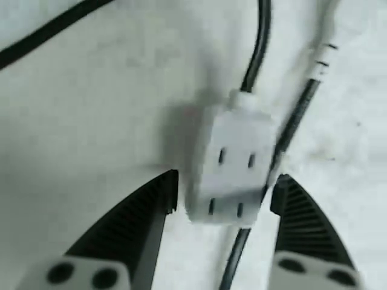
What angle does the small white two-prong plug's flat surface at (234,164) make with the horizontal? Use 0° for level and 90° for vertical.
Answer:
6°
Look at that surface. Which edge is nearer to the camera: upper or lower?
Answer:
upper
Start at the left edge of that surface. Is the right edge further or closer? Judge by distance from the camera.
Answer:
further
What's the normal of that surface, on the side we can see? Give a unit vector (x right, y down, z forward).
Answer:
x=0.14, y=0.16, z=-0.98
